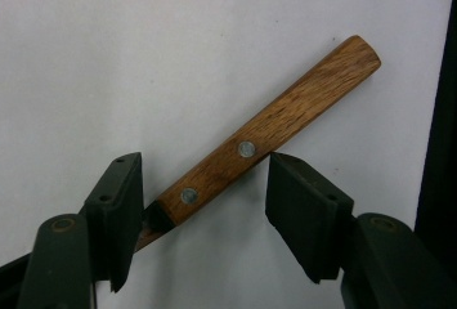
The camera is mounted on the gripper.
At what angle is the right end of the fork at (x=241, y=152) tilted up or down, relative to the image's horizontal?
39 degrees up
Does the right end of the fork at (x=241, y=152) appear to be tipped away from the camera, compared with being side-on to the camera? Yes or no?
yes
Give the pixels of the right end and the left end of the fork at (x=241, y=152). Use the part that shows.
(x=371, y=48) and (x=131, y=241)
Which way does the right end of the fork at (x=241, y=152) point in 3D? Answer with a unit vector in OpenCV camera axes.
[0.77, -0.63, 0.12]
